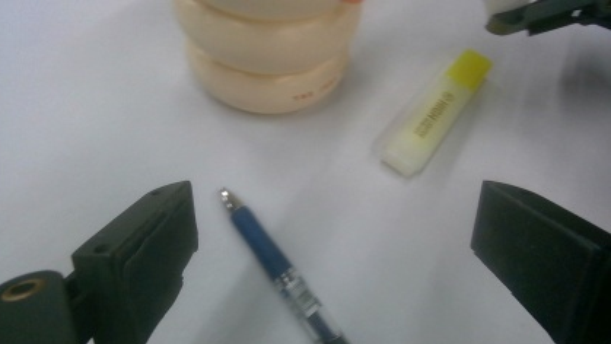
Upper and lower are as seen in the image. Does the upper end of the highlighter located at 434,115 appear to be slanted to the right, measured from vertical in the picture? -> yes
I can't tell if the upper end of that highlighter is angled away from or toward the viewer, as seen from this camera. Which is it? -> away
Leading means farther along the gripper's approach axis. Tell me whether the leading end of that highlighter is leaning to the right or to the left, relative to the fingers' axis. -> right
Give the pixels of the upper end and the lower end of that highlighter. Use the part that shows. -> 481,54 and 392,168
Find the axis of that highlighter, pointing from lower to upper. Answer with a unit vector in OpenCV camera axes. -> [0.62, -0.65, 0.44]
